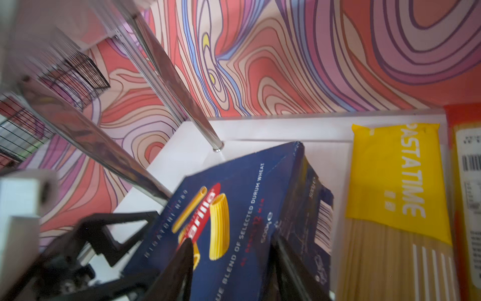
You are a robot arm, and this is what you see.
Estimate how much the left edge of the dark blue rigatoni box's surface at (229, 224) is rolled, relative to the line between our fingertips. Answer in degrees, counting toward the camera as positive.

-43

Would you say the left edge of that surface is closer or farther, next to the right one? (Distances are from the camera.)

farther

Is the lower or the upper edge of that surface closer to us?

the lower edge

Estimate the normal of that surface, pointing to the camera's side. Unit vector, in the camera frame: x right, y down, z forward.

[-0.66, -0.63, -0.42]

